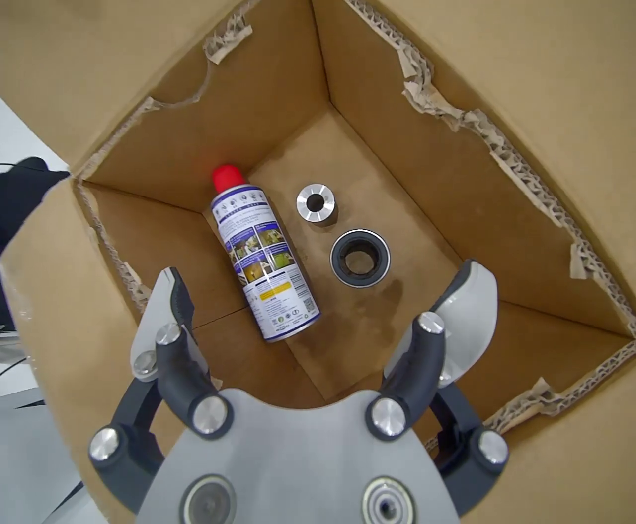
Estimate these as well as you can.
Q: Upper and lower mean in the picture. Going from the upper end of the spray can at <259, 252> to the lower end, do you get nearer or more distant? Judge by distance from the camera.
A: Nearer
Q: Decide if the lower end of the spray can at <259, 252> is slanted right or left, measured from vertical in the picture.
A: Right
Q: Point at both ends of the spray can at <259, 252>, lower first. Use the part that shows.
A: <294, 334> and <222, 165>
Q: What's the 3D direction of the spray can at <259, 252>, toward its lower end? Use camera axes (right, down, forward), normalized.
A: [0.42, 0.91, -0.08]
